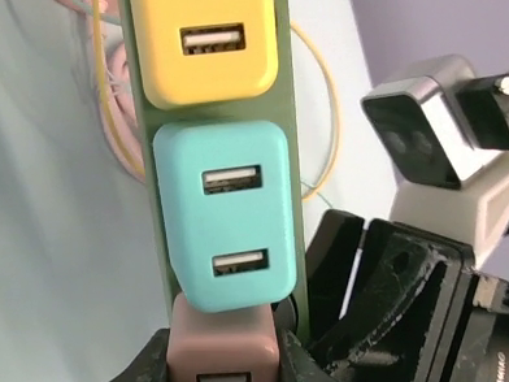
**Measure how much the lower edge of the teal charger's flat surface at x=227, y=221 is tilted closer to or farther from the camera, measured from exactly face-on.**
farther from the camera by 13 degrees

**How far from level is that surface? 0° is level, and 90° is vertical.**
42 degrees

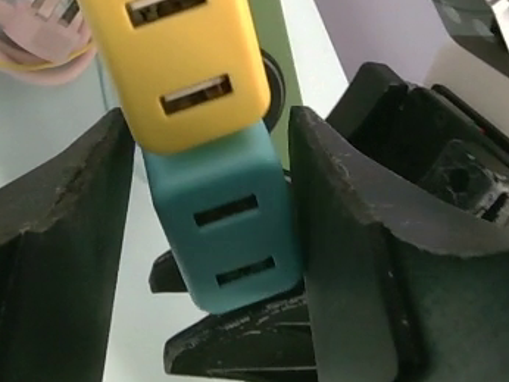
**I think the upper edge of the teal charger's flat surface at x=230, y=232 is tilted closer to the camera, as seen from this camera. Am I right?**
yep

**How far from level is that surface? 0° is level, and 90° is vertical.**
48 degrees

